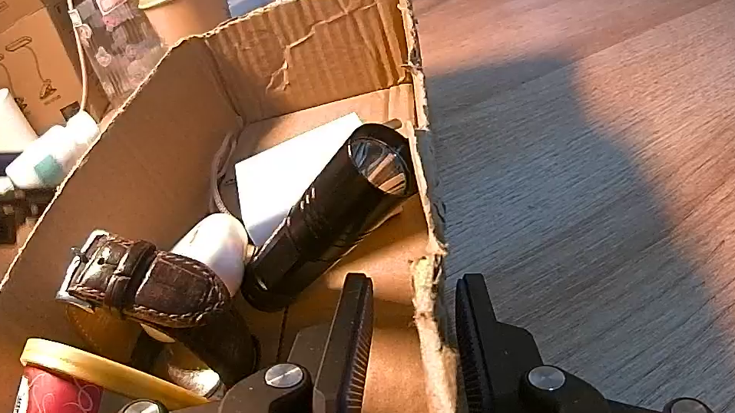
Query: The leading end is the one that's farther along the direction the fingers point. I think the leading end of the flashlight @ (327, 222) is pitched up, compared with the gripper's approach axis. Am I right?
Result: no
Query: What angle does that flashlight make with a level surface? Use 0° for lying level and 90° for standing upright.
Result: 41°
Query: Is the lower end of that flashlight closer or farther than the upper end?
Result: farther
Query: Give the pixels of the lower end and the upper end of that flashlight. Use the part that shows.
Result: (250, 305) and (405, 139)
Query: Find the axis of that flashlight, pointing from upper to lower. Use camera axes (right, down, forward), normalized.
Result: (-0.53, 0.53, 0.67)
